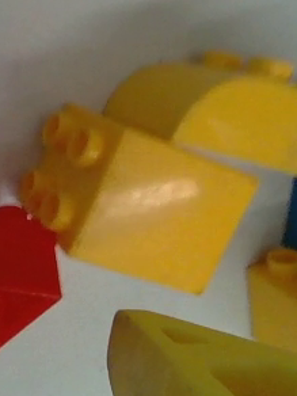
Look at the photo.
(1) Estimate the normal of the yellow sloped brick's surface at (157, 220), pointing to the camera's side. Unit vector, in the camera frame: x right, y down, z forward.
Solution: x=0.51, y=0.34, z=-0.79
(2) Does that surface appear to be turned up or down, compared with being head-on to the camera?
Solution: down
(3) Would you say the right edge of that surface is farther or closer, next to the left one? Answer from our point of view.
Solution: farther
